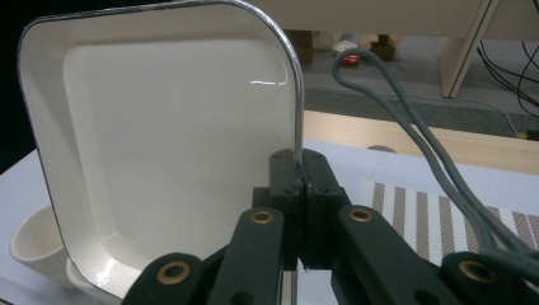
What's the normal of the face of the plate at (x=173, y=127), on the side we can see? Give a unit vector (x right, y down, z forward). x=-0.27, y=0.20, z=-0.94
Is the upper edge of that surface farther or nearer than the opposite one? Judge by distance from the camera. Nearer.
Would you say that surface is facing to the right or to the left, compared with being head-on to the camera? Left.
